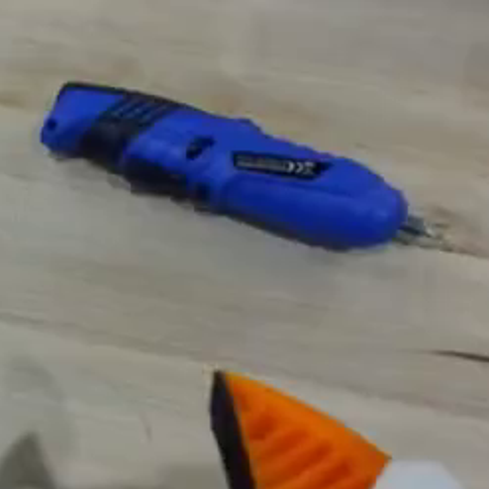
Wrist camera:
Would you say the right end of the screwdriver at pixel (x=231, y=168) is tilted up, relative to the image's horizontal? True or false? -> false
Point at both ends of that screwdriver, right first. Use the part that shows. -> (x=431, y=238) and (x=49, y=106)
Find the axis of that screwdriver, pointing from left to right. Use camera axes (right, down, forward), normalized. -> [0.93, 0.37, 0.04]
